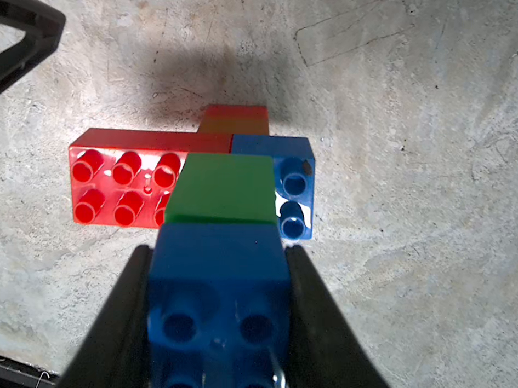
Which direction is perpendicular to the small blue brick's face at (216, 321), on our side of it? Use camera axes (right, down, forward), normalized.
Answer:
x=0.13, y=0.30, z=-0.95
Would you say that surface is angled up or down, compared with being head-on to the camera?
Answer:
down
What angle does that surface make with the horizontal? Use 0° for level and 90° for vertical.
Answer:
12 deg
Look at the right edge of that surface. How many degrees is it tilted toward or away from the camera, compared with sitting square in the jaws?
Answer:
1 deg away
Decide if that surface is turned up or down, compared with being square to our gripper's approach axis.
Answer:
up
